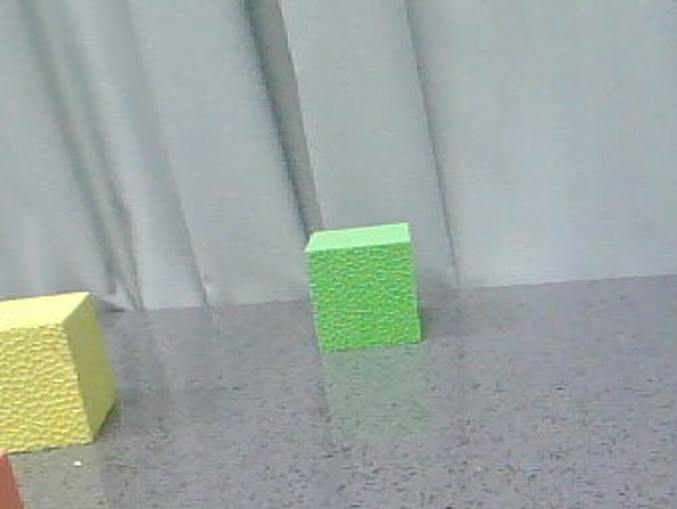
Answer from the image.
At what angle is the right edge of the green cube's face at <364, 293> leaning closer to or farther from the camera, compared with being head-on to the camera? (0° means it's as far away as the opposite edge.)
1 degree closer
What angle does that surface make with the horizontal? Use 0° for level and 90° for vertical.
88 degrees
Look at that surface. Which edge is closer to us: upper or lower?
Upper
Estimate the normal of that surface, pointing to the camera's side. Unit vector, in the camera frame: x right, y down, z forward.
[-0.04, 0.22, -0.97]
